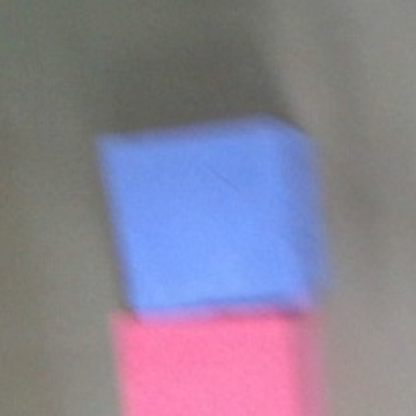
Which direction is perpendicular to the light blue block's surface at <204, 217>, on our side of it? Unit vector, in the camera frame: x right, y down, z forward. x=-0.37, y=0.04, z=-0.93
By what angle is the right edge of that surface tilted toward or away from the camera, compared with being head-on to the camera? 22 degrees toward the camera
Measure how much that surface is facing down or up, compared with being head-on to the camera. 3 degrees down
